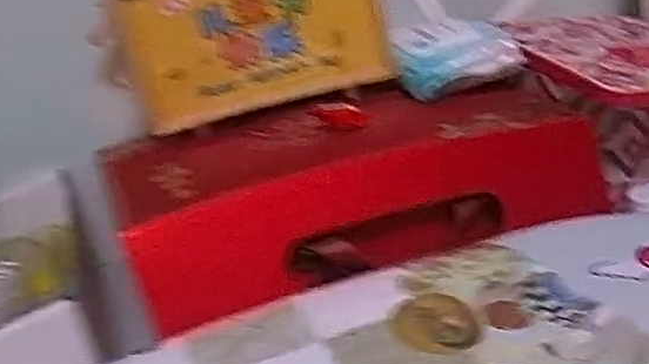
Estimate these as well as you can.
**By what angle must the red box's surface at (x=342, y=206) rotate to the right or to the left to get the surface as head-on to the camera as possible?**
turn it 15 degrees to the left

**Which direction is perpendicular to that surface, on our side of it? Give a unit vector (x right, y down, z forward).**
x=0.24, y=-0.09, z=-0.97

